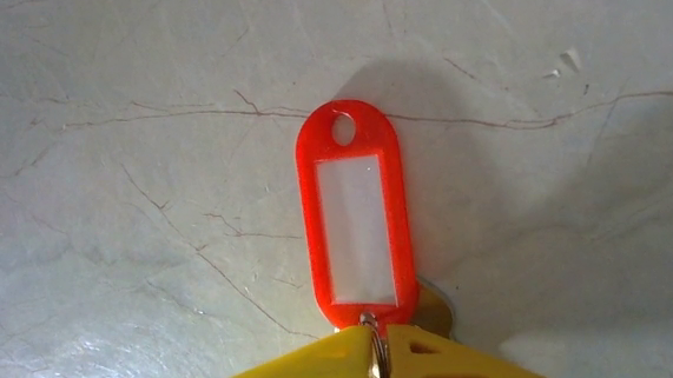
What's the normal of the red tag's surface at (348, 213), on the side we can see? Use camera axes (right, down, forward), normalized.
[-0.44, 0.20, -0.88]

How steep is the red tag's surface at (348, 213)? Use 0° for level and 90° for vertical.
1°.

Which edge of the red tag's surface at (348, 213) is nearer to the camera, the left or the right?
Right.

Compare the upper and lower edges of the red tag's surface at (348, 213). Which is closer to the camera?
Upper.

